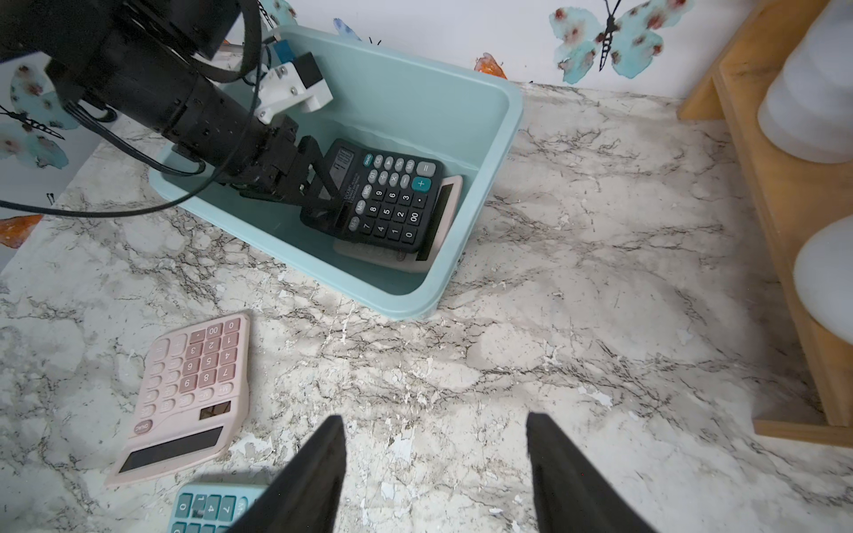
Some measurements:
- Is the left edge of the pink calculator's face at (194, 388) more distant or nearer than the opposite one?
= more distant
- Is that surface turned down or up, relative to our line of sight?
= up
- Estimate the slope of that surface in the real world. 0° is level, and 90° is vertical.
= 8 degrees
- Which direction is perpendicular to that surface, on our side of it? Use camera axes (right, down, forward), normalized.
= [-0.15, -0.48, -0.87]
